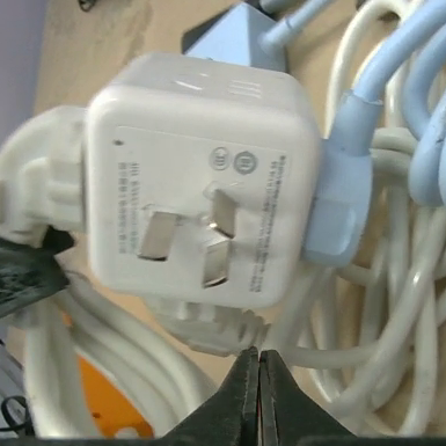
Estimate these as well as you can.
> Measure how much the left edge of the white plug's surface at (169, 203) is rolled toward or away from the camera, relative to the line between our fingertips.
Toward by 1°.
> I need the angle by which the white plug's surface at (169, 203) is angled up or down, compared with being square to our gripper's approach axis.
Up by 13°.
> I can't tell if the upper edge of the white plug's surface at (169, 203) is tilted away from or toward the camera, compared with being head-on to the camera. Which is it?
Toward.
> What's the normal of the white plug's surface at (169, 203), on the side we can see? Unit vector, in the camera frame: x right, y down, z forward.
x=-0.06, y=0.44, z=-0.90
